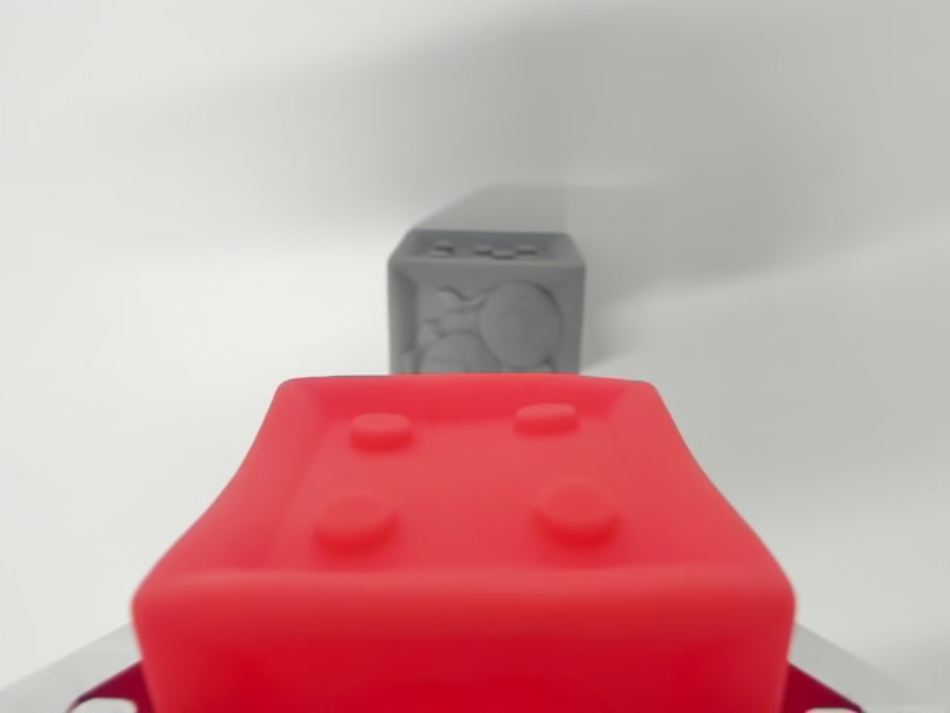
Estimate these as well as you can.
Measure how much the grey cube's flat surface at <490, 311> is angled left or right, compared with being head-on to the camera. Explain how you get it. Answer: Normal (right, down, forward): x=-0.07, y=0.32, z=-0.94
Result: Left by 3 deg.
